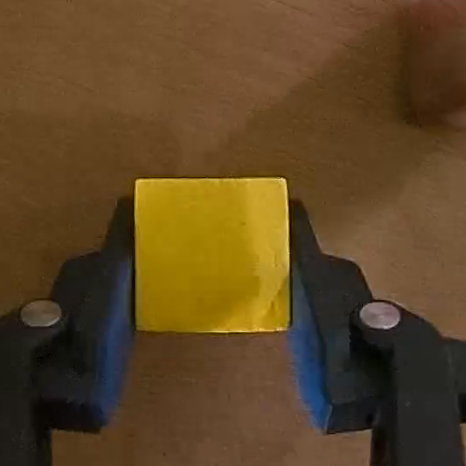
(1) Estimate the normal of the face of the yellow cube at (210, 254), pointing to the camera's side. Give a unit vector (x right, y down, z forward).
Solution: (0.05, -0.01, -1.00)
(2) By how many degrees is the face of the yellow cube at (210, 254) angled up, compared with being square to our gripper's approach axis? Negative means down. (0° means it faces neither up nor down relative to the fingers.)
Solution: 34
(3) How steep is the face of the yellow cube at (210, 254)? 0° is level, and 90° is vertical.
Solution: 12°
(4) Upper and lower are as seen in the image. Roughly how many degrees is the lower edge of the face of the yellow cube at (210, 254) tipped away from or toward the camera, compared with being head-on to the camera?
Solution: away from the camera by 2°
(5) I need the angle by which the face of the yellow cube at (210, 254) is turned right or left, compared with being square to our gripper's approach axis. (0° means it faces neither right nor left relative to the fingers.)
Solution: left by 1°
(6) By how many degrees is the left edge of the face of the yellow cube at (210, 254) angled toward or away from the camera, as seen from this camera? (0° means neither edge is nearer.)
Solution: toward the camera by 1°
